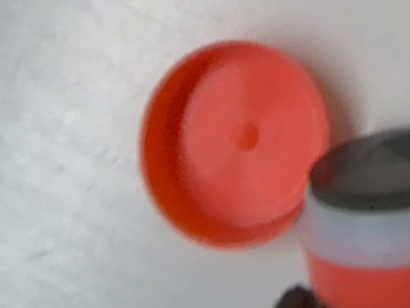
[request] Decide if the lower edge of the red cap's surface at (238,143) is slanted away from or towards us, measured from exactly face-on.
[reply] Away.
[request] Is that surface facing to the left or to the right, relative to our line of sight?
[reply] Left.
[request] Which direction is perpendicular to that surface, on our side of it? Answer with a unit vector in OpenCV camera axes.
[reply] [-0.30, 0.18, -0.94]
